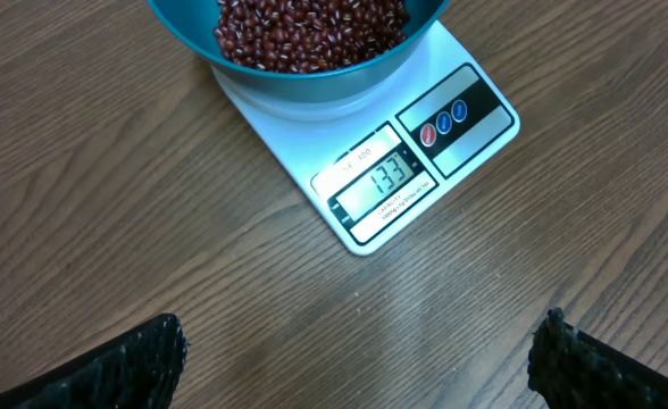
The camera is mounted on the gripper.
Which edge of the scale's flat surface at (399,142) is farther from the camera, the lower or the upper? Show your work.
Normal (right, down, forward): [0.00, -0.11, -0.99]
Result: the upper edge
